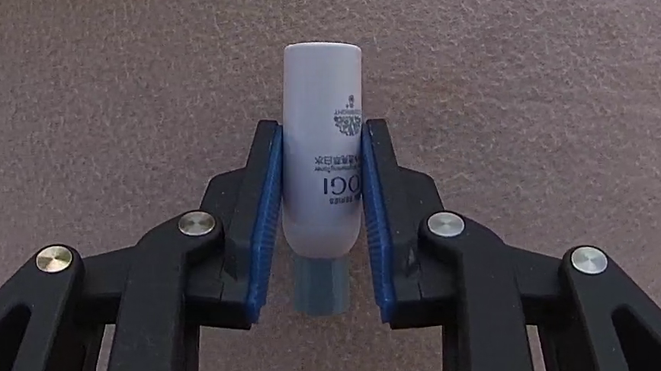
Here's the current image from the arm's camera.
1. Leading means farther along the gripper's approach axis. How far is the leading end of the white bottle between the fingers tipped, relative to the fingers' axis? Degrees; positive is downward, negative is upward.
-69
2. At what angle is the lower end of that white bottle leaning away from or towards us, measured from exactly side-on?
away by 16°
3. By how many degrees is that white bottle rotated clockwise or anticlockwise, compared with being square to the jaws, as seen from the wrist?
anticlockwise by 1°
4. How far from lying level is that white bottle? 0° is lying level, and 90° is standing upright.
13°
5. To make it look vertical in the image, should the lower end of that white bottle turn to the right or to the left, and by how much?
turn it left by 1°
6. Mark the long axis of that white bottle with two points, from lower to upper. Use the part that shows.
(324, 316) and (320, 42)
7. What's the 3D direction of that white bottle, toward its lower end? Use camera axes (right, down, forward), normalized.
[0.01, 0.97, 0.26]
